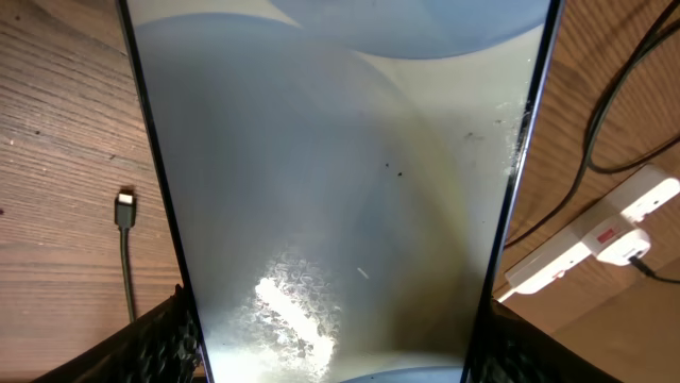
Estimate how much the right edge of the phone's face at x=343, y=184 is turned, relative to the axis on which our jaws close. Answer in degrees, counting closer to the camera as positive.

3

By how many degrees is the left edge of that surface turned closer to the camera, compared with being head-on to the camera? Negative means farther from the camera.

-2

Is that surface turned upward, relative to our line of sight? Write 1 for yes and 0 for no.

0

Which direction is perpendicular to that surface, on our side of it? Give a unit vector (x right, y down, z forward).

x=-0.05, y=0.42, z=-0.91

